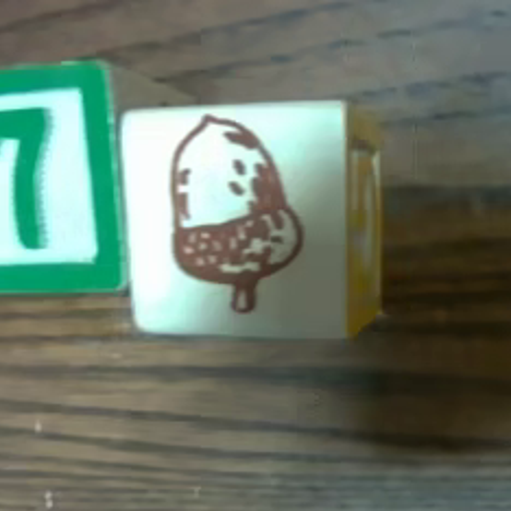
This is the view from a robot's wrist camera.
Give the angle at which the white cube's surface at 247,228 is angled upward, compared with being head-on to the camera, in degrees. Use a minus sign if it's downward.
-1
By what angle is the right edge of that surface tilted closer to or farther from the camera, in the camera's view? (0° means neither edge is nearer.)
Closer by 18°.
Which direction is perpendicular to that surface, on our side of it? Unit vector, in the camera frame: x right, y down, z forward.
x=-0.31, y=0.05, z=-0.95
